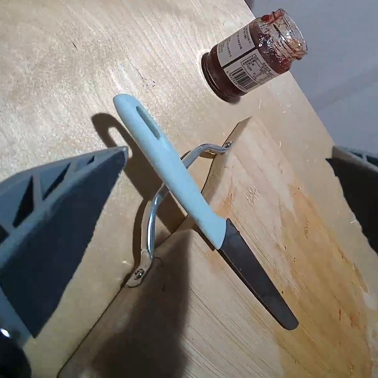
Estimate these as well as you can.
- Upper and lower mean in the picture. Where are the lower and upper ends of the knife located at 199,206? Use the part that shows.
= 297,326 and 118,94
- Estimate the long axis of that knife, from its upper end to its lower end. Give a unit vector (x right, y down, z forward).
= [0.56, 0.72, 0.41]
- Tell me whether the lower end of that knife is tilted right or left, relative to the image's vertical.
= right
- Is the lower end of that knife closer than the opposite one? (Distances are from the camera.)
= no
